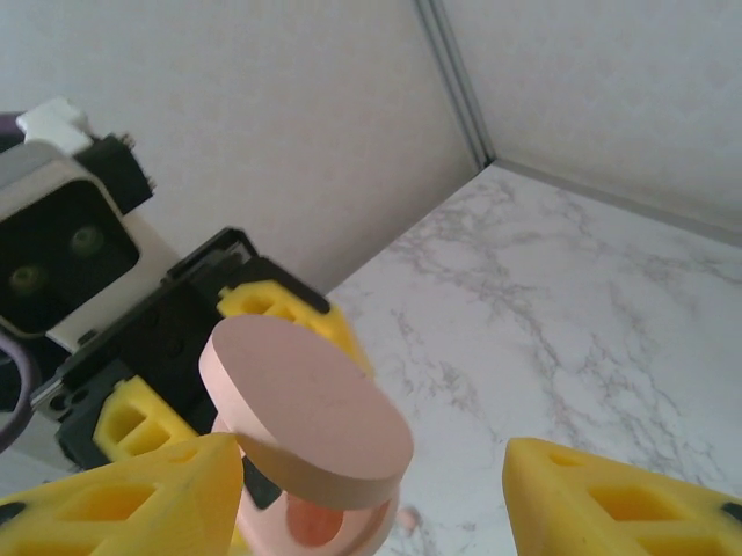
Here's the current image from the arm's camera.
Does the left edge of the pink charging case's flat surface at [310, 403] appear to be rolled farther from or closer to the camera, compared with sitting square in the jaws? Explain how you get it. Normal (right, down, forward): x=0.52, y=-0.80, z=-0.30
Line between the fingertips: x=1.00, y=0.00, z=-0.01
Result: Closer.
